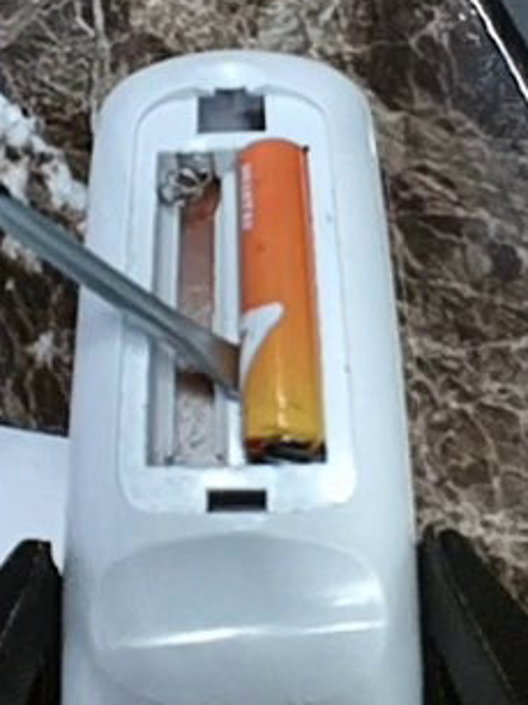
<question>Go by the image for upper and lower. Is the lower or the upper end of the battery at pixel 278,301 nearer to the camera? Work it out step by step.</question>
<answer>Ends: upper 266,139; lower 289,462
Axis, lower to upper (right, down, forward): x=-0.06, y=-0.93, z=0.36
Result: lower</answer>
